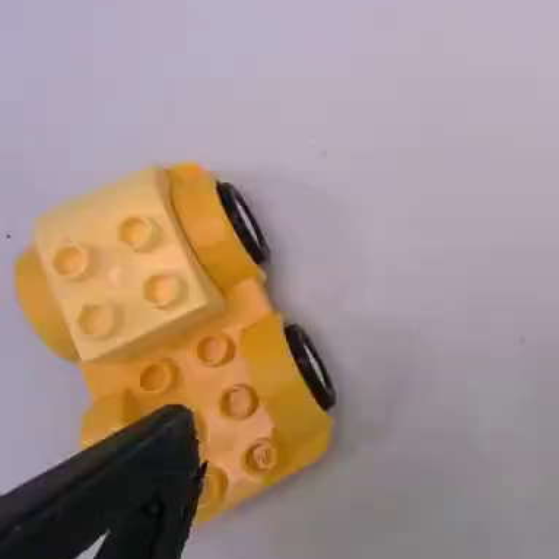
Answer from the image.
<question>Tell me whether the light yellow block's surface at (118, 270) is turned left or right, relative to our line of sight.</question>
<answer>left</answer>
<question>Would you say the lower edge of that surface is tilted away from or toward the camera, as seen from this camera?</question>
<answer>toward the camera</answer>
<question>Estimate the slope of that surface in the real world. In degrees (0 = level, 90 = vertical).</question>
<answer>4 degrees</answer>
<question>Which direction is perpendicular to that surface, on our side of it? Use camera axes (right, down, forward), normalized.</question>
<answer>x=-0.15, y=-0.19, z=-0.97</answer>
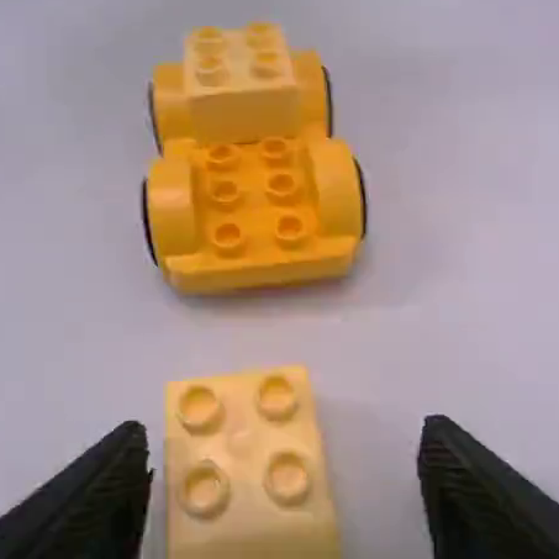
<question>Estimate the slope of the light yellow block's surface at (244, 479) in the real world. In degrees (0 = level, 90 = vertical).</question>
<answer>2 degrees</answer>
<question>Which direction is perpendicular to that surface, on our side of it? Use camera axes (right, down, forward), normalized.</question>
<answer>x=0.01, y=-0.57, z=-0.82</answer>
